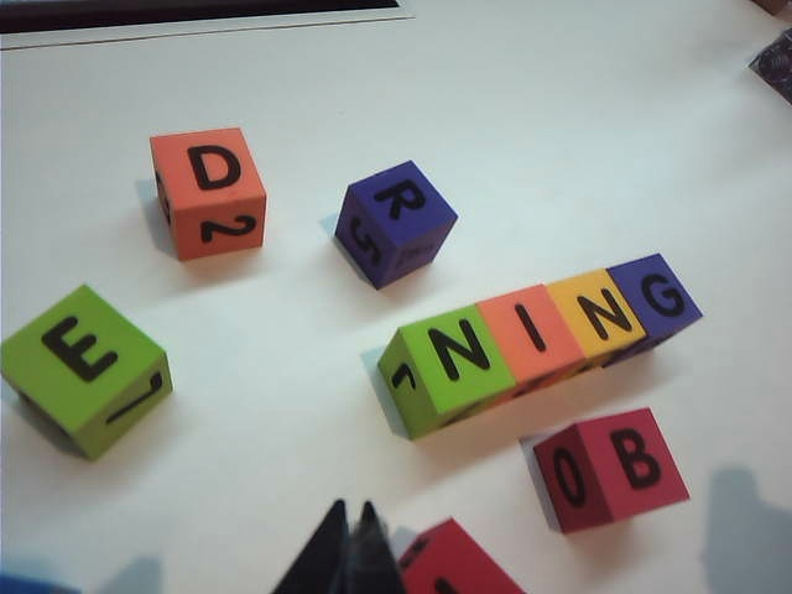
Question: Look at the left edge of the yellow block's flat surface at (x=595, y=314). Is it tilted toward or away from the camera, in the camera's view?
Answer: Toward the camera.

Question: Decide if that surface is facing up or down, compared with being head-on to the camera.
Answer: Up.

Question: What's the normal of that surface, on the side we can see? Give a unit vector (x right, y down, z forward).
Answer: [0.26, -0.48, -0.84]

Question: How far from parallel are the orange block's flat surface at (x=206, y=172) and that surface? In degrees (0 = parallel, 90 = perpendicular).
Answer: 1°.

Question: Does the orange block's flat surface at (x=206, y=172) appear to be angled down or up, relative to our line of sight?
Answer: Up.

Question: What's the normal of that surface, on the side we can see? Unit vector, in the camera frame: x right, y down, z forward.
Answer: [0.25, -0.47, -0.85]

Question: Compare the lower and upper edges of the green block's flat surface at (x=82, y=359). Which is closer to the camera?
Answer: The lower edge.

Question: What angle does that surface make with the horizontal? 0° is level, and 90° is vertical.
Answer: 1°.

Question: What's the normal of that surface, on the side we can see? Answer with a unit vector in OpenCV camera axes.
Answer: [0.27, -0.48, -0.84]

